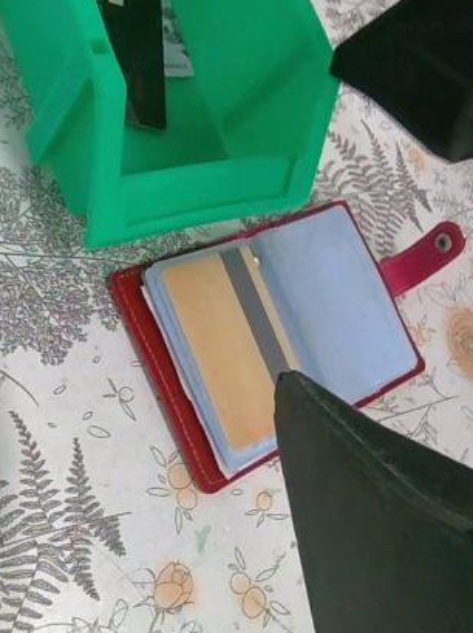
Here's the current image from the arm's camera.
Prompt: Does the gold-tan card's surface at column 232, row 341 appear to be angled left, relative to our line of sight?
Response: No

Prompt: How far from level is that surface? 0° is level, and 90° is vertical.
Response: 2 degrees

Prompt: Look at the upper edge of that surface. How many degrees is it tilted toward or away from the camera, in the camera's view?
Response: 19 degrees away

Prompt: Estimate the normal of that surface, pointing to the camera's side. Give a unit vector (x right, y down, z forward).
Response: [0.57, -0.29, -0.77]

